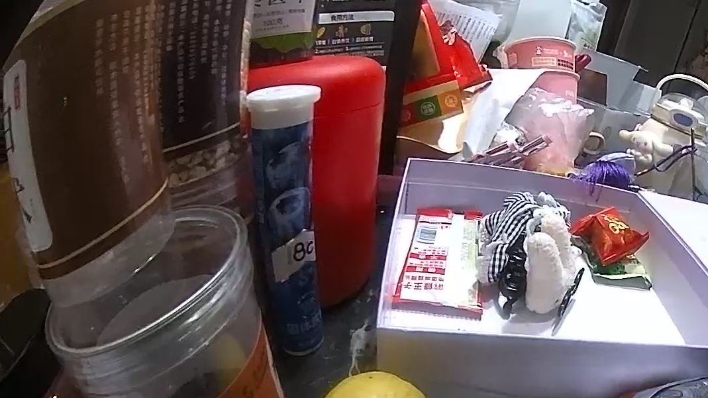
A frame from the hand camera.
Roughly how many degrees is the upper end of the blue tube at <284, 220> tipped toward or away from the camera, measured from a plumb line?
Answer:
away from the camera by 1 deg
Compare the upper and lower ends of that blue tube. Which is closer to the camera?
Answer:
the upper end
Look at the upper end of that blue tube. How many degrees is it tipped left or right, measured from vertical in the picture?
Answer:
left by 3 deg
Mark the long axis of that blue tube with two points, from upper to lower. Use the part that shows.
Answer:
<285, 84> and <301, 356>
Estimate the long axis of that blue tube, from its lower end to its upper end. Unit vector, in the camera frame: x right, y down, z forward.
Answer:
x=0.01, y=-0.92, z=-0.39
